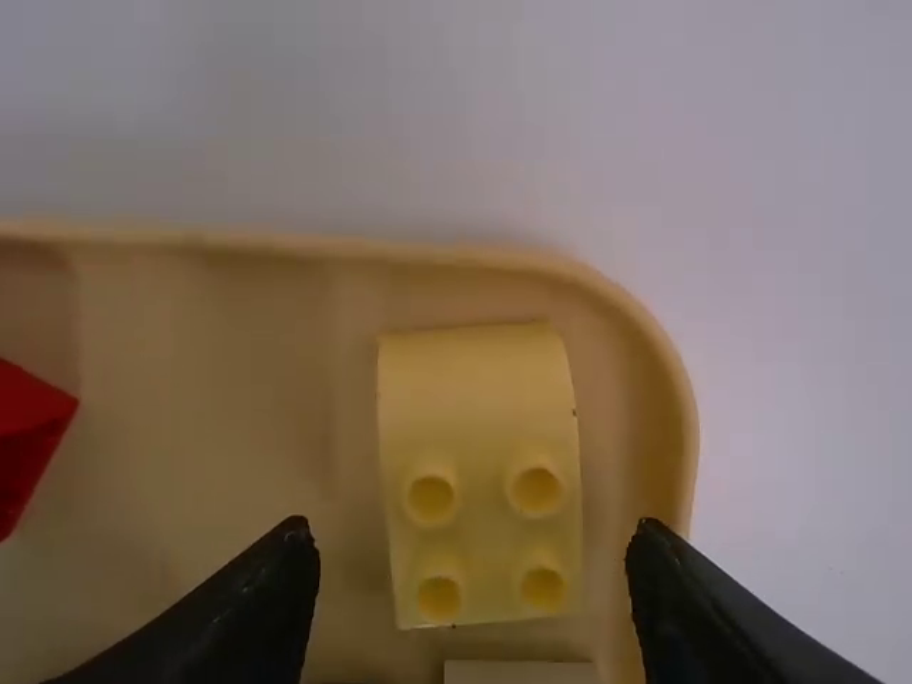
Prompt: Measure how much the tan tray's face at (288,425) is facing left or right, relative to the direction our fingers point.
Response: 0°

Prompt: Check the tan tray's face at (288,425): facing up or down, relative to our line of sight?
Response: Down

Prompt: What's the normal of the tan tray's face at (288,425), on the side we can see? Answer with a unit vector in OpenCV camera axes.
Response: [-0.03, 0.11, -0.99]

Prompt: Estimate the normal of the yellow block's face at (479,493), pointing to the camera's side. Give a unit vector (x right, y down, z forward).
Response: [-0.02, -0.06, -1.00]

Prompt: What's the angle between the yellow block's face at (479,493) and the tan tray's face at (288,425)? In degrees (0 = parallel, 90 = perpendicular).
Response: 10°

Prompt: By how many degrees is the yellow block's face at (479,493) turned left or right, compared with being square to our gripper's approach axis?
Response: Right by 1°

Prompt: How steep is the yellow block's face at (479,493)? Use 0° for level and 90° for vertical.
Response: 9°

